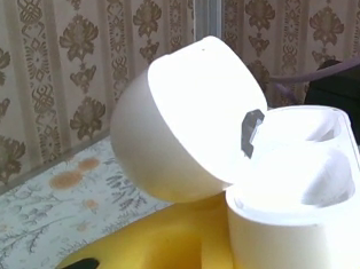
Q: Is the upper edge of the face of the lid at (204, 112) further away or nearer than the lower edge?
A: Further away.
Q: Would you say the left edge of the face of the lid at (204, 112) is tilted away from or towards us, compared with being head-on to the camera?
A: Towards.
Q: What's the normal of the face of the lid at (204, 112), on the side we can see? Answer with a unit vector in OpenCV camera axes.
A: [0.52, -0.44, -0.73]
